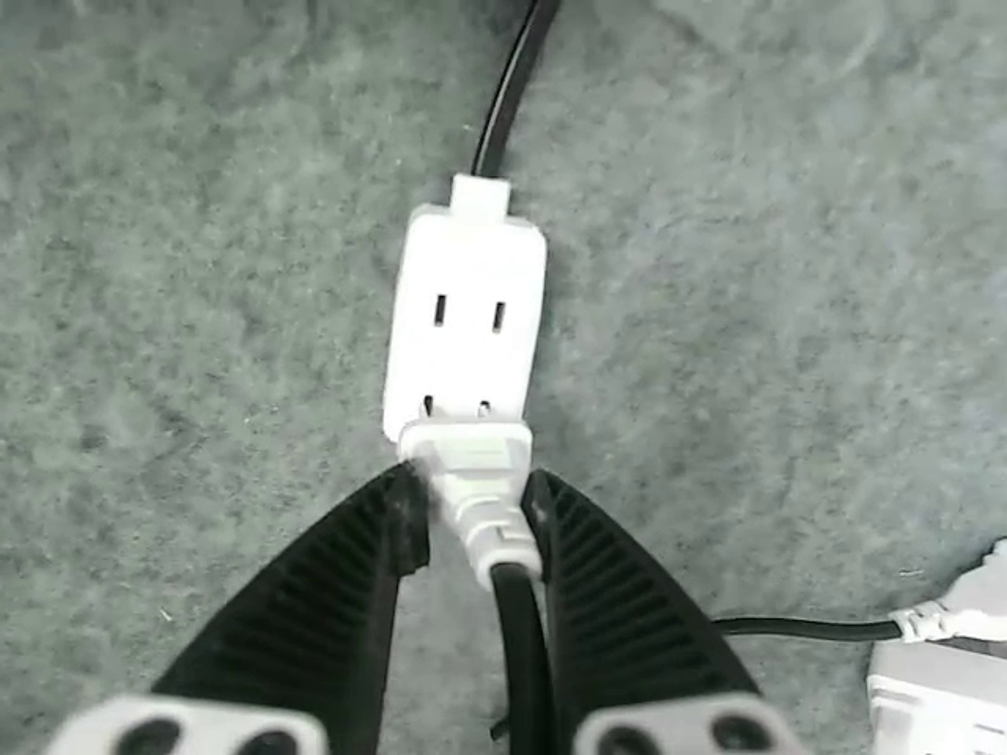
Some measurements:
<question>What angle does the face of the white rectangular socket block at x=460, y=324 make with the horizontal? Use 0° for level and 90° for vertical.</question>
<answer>7°</answer>
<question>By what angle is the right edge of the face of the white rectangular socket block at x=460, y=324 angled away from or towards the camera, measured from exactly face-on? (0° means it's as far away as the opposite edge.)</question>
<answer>5° away from the camera</answer>
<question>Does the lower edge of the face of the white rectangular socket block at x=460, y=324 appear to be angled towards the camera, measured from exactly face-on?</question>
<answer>no</answer>
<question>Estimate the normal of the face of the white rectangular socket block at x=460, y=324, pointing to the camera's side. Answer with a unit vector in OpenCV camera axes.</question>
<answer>x=0.14, y=0.29, z=-0.95</answer>
